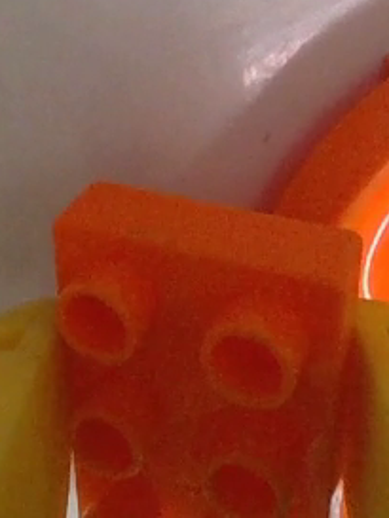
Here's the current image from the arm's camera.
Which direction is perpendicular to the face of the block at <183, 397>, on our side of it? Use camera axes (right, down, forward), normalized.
(-0.28, 0.54, -0.79)
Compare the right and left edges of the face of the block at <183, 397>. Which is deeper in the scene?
left
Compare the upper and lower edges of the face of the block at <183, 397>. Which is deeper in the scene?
lower
